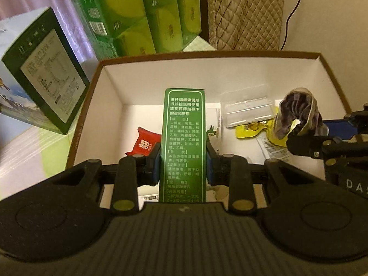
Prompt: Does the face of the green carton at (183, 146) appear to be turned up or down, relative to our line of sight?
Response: up

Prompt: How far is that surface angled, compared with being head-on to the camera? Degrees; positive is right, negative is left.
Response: 2

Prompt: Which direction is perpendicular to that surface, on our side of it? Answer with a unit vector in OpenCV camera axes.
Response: (0.04, -0.26, -0.96)

